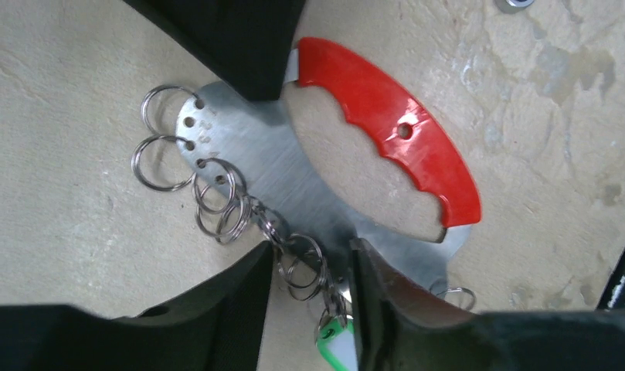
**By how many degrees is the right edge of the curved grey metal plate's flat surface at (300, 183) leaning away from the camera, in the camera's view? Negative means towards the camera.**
4

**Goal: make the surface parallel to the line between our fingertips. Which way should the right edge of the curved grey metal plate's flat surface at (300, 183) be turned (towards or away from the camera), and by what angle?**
Turn it towards the camera by 9 deg.

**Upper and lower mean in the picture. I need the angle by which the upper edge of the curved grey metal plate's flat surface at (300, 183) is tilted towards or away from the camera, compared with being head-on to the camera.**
Towards the camera by 7 deg.

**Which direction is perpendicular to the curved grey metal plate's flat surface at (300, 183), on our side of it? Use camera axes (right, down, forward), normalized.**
[0.11, 0.12, -0.99]

